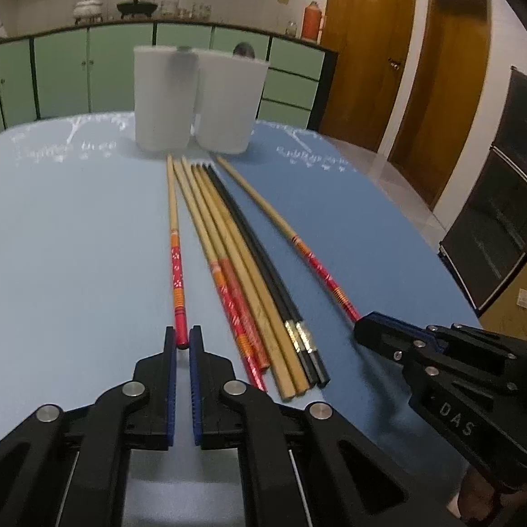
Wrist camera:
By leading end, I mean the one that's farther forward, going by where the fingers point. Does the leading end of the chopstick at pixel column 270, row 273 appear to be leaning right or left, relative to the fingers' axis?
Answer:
left
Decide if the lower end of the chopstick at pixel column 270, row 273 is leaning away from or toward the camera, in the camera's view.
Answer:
toward
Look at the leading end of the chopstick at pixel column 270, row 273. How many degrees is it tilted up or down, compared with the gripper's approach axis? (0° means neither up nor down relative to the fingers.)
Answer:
31 degrees up
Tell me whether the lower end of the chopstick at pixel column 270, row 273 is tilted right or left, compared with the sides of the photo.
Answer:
right
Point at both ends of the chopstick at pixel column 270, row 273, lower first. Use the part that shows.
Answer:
column 325, row 385 and column 206, row 165
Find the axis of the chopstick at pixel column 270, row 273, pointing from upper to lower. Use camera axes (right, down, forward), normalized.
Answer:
(0.40, 0.72, -0.57)
